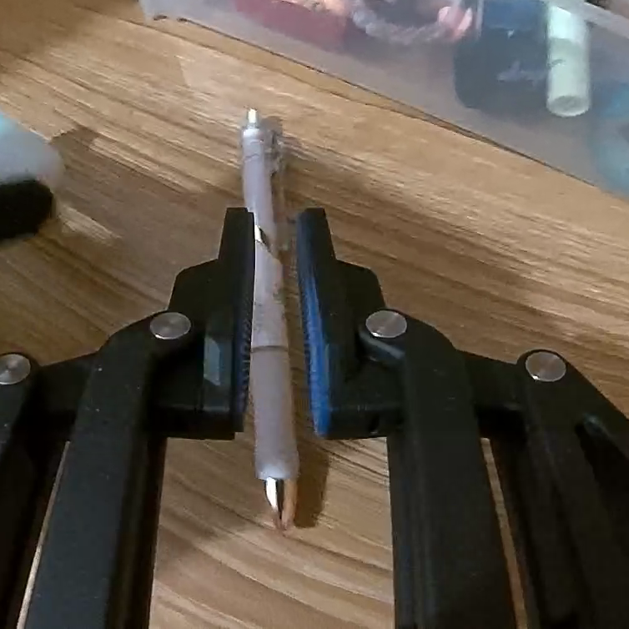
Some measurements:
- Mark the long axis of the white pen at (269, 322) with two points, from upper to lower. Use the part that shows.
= (257, 109) and (281, 530)
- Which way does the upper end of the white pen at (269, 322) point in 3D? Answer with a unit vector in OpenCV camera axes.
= (-0.10, -0.94, 0.33)
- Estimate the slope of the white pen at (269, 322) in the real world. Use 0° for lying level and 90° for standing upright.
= 1°.
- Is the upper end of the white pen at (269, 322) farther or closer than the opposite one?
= Farther.
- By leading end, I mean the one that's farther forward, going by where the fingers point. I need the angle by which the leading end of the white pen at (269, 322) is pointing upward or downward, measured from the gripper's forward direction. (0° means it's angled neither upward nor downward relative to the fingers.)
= 32° up.
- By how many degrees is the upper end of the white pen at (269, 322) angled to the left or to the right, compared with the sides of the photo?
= 3° left.
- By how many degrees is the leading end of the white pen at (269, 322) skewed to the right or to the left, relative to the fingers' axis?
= 3° left.
